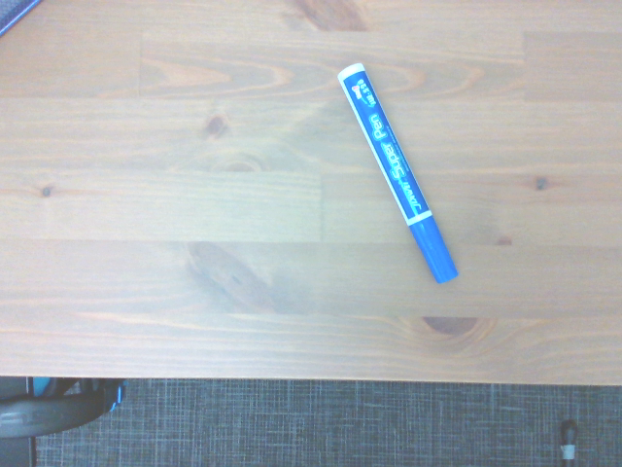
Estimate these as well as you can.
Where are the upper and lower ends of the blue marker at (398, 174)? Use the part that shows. (347, 67) and (449, 280)
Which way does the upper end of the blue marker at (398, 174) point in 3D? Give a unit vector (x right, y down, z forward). (-0.43, -0.90, -0.01)
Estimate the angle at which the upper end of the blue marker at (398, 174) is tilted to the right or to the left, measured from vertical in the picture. 26° left
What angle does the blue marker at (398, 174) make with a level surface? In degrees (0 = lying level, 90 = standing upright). 3°
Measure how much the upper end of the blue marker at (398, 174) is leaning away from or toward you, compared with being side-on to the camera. 1° away
